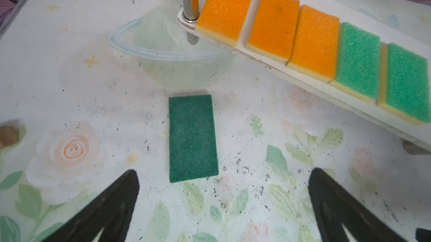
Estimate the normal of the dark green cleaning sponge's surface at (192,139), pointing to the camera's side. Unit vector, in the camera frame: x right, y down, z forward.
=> [0.11, -0.17, -0.98]
